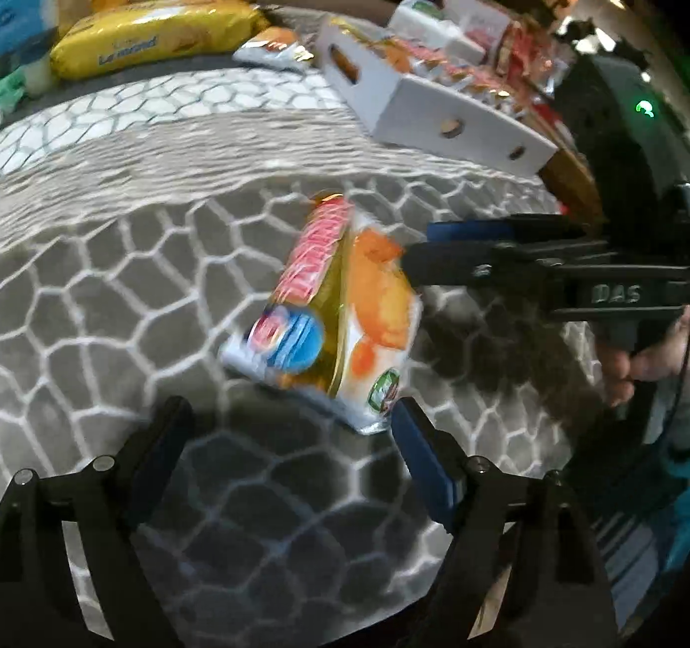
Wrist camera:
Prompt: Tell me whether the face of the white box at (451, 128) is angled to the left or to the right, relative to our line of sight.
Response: to the right

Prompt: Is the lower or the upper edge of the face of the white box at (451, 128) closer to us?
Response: the upper edge

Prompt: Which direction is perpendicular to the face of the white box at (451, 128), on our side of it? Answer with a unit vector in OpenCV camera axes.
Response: x=0.27, y=0.93, z=-0.24

